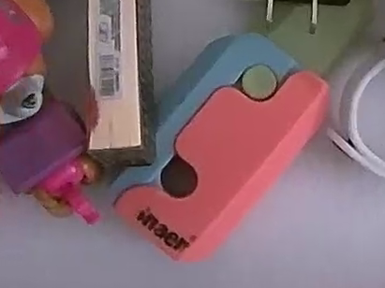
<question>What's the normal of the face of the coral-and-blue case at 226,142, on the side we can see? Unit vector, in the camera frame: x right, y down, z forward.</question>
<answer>[-0.11, -0.03, -0.99]</answer>
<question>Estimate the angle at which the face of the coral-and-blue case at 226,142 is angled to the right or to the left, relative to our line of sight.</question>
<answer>3 deg left.</answer>
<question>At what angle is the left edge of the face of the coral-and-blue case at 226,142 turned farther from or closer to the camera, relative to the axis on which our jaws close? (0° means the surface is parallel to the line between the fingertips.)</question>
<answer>5 deg farther.</answer>
